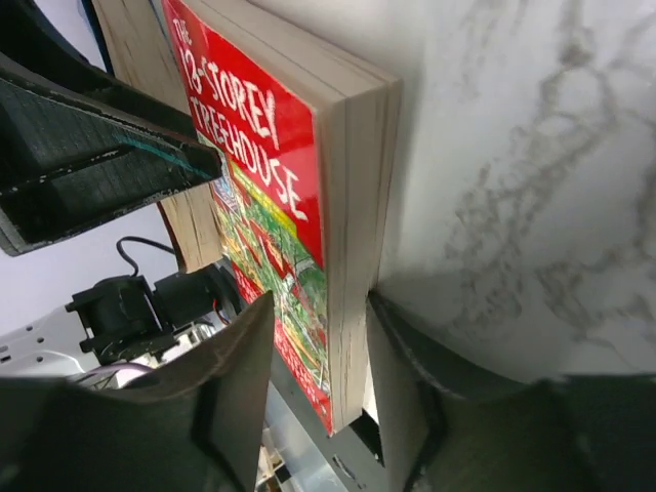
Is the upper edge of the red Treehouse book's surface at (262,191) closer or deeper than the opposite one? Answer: closer
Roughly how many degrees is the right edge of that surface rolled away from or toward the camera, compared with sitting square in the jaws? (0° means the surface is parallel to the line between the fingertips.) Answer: toward by 58°
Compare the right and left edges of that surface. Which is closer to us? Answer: right
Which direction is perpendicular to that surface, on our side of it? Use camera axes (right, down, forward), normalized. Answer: x=-0.84, y=0.40, z=-0.37
